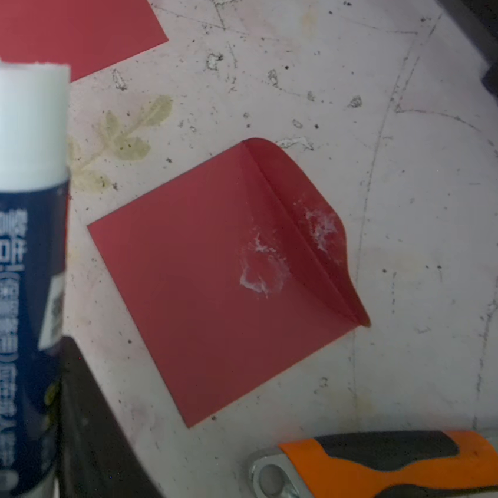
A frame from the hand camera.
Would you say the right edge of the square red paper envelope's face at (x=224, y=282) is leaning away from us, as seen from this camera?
yes
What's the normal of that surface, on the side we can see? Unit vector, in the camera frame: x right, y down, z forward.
(0.48, -0.05, -0.88)
